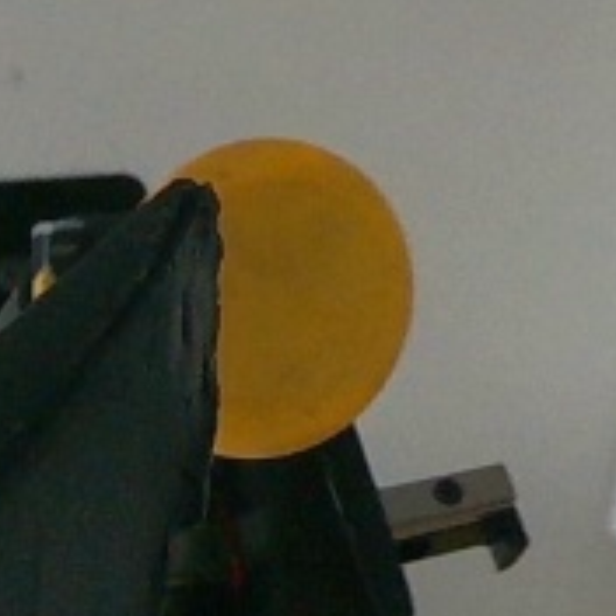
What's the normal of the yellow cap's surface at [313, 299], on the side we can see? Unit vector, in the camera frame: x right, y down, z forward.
(0.27, -0.05, -0.96)
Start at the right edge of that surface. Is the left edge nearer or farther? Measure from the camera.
Nearer.
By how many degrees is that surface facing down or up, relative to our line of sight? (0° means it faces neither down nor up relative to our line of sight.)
Up by 4 degrees.
